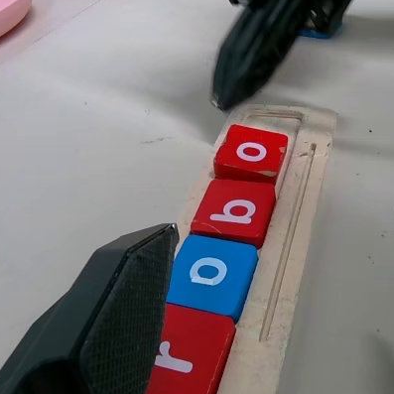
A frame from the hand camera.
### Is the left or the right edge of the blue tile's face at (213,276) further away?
left

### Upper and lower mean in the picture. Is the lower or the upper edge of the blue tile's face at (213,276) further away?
upper

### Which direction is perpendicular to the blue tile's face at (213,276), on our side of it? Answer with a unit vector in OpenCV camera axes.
(-0.21, -0.67, -0.71)

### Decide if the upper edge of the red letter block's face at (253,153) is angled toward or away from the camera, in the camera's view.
away

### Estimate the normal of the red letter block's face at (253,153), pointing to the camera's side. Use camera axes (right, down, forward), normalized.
(-0.10, -0.61, -0.79)

